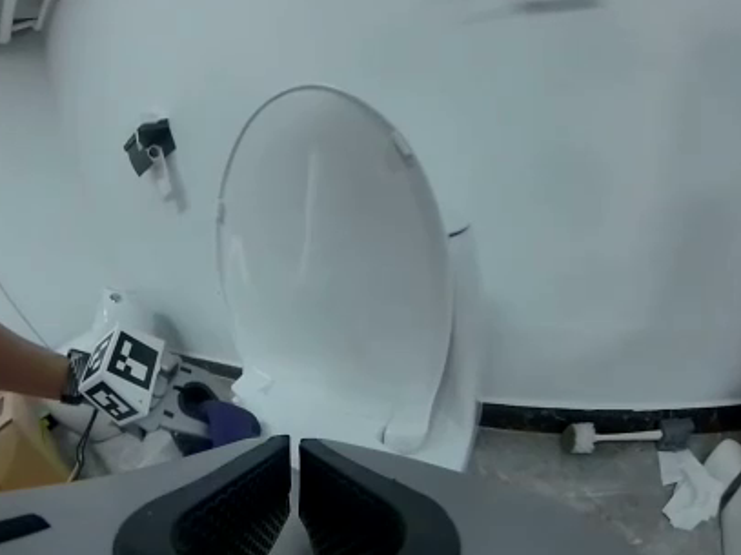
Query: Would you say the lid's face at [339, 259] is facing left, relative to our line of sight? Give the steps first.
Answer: Normal (right, down, forward): [-0.39, 0.17, -0.90]
Result: yep
